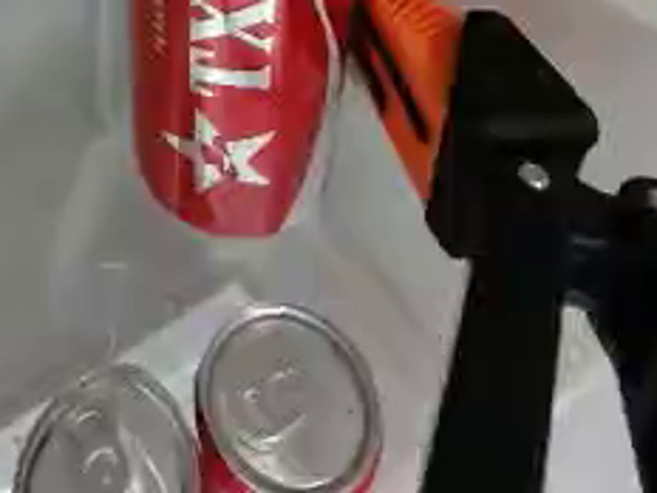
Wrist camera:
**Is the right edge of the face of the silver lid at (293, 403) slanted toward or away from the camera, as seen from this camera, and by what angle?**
away from the camera by 7°

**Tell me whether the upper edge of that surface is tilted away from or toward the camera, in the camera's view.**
away from the camera

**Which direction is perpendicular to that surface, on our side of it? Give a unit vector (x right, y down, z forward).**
[0.14, -0.50, -0.85]

